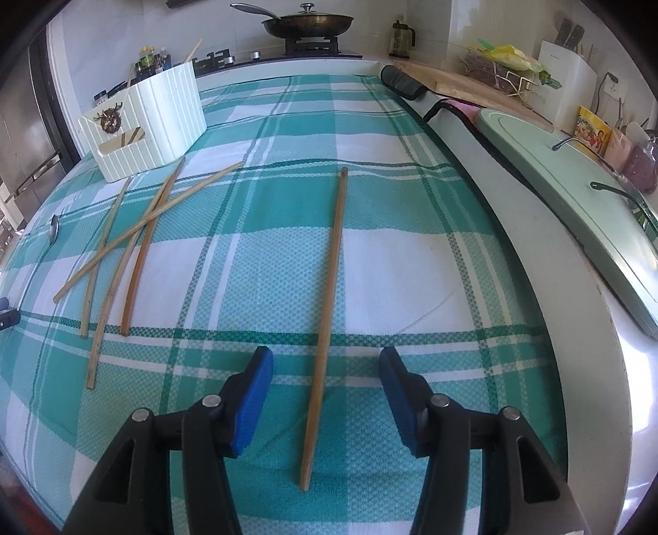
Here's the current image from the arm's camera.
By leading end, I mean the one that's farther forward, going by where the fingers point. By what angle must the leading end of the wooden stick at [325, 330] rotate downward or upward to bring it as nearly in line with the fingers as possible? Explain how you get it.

Ends: upper [345, 167]; lower [303, 490]
Axis, lower to upper (right, down, forward): [0.11, -0.79, 0.61]
Fingers: [-0.02, -0.19, 0.98]
Result: Turn it downward by 41 deg

